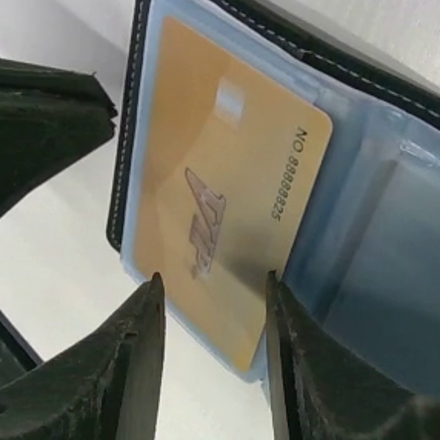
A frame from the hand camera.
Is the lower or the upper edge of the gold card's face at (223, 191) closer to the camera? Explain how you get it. Normal (right, down, forward): [-0.71, 0.32, -0.62]
Result: upper
